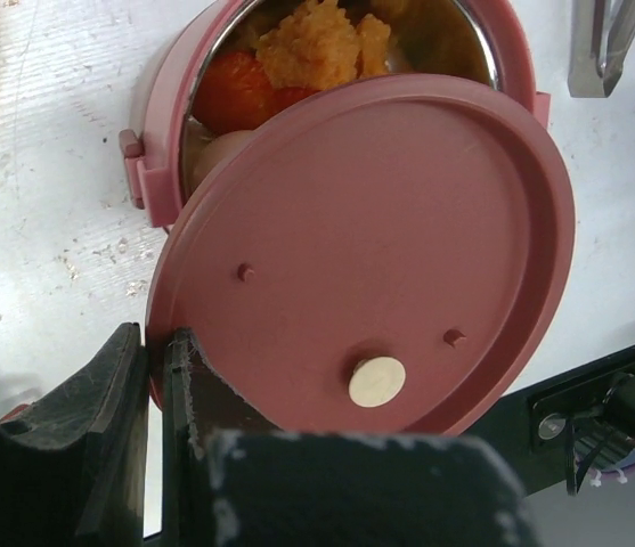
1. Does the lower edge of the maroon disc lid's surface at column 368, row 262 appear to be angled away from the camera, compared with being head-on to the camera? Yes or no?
yes
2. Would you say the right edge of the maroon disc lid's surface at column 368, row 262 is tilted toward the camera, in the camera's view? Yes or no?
no
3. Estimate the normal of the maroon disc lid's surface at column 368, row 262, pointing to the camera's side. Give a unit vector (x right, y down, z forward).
[0.45, 0.39, -0.80]
